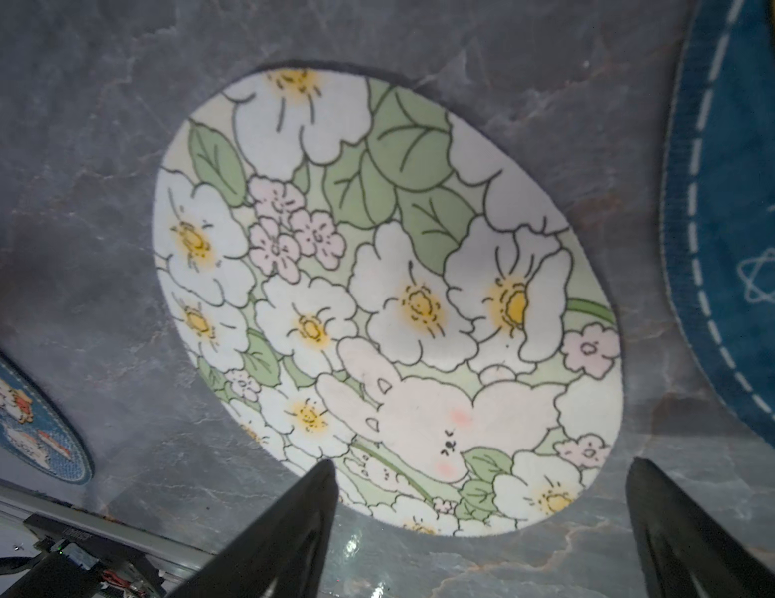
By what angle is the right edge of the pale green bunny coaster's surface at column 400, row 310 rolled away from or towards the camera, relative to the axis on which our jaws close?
Towards by 15 degrees.
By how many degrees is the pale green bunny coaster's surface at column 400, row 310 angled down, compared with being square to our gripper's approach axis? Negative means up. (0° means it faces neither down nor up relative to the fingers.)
1
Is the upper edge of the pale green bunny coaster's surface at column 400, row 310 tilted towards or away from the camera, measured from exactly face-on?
Towards.
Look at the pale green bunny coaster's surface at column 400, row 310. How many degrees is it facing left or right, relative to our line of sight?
Left by 31 degrees.
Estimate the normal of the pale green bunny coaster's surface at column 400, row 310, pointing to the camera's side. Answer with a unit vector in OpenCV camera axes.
[-0.48, 0.45, -0.75]
